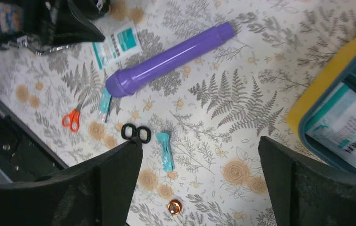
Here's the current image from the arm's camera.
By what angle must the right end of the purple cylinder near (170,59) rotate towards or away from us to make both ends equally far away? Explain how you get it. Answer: Ends: right (231,27); left (108,92)
Axis, left to right (right, down, forward): (0.86, -0.40, -0.31)
Result: Turn it 14° away from us.
